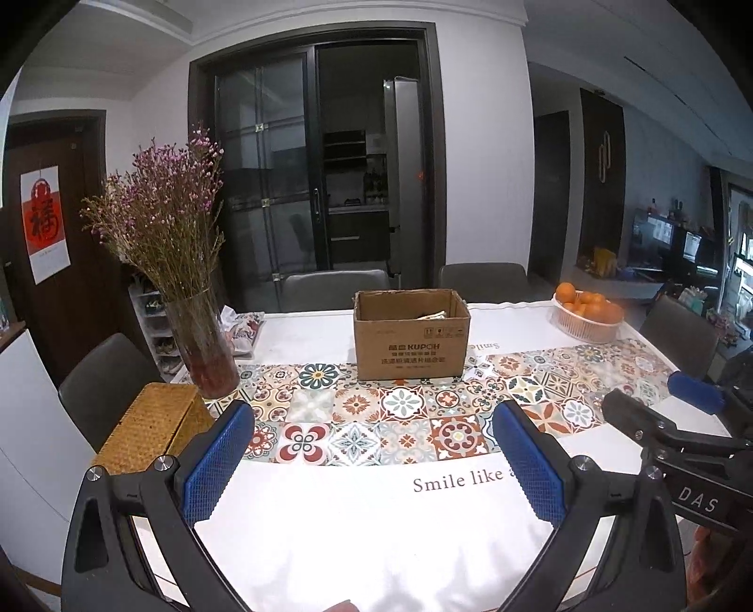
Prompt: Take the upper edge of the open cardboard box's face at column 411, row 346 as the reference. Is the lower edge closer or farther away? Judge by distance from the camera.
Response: Farther away.

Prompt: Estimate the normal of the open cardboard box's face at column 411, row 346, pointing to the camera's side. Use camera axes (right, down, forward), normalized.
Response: [-0.01, 0.43, -0.90]

